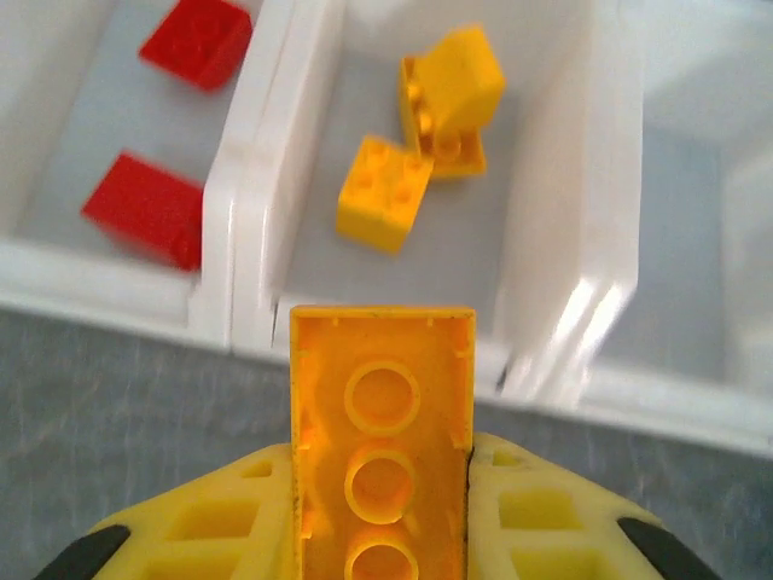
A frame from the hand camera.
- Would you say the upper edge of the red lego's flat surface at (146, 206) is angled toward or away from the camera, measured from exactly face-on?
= away from the camera
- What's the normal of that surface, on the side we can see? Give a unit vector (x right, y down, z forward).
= [0.12, -0.28, -0.95]
